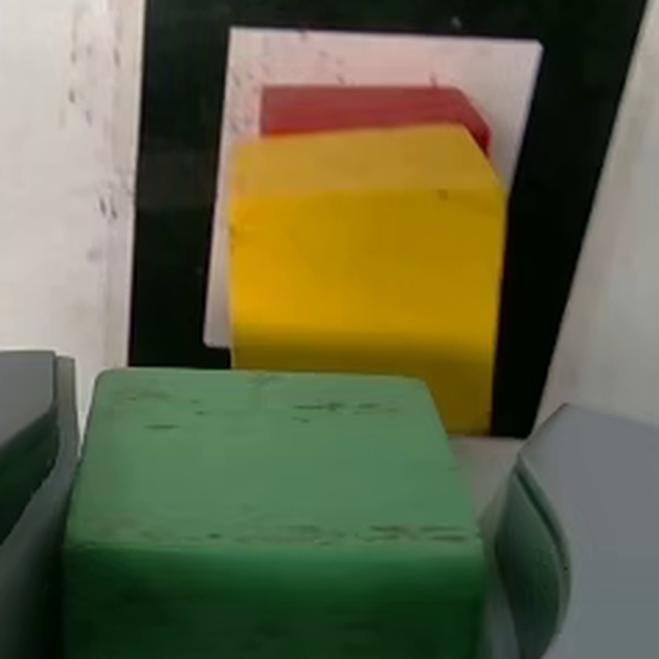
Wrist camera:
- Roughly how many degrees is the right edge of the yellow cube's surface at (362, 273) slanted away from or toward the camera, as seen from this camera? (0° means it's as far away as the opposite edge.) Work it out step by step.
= Normal (right, down, forward): x=0.06, y=0.27, z=-0.96
Result: 5° away.
